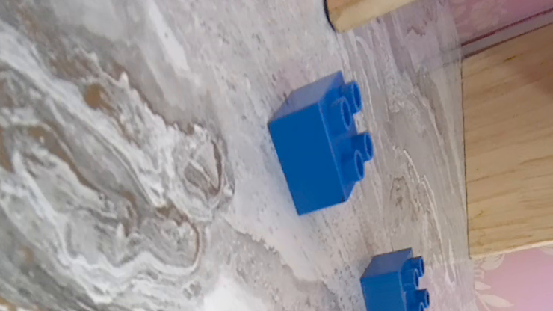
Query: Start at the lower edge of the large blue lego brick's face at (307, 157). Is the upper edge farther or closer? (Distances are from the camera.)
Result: closer
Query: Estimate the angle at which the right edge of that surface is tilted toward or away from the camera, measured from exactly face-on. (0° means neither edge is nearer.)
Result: toward the camera by 16 deg
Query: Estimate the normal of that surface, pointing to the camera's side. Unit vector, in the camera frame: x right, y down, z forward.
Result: x=-0.31, y=0.31, z=-0.90
